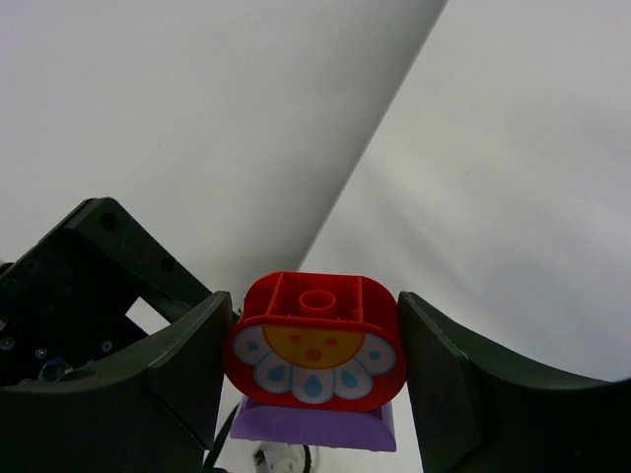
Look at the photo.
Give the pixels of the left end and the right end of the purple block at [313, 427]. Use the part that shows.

[232, 419] and [395, 435]

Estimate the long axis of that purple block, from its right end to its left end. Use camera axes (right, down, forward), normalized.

(-0.99, -0.05, 0.12)

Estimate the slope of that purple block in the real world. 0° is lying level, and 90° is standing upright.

49°

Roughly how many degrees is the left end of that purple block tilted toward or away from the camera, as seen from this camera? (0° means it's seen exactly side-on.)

5° away from the camera

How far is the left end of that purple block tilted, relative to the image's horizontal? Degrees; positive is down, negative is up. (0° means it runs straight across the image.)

-5

